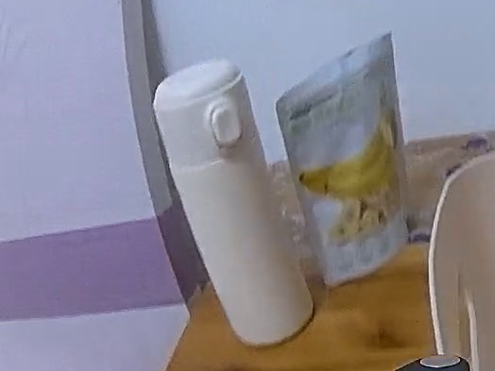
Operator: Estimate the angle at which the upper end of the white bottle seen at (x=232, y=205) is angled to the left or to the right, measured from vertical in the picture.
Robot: Left by 17°
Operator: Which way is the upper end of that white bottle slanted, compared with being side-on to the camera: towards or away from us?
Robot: Towards
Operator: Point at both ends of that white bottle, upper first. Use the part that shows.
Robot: (x=196, y=64) and (x=281, y=341)
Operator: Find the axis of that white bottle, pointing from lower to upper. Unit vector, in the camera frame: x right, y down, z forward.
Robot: [-0.27, -0.88, -0.40]
